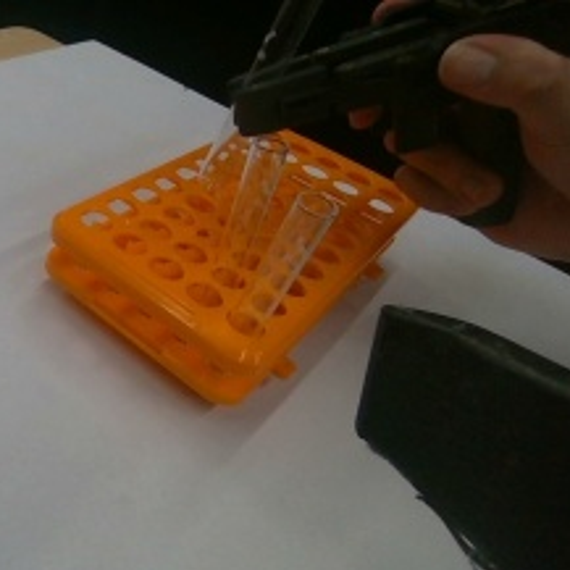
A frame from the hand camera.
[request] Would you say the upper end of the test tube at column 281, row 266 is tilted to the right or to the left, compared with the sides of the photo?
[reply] Right.
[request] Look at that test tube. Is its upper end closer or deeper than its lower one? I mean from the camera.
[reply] Closer.
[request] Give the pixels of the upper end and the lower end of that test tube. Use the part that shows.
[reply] column 324, row 194 and column 242, row 333
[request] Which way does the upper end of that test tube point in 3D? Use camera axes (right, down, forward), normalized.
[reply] [0.38, -0.67, -0.64]
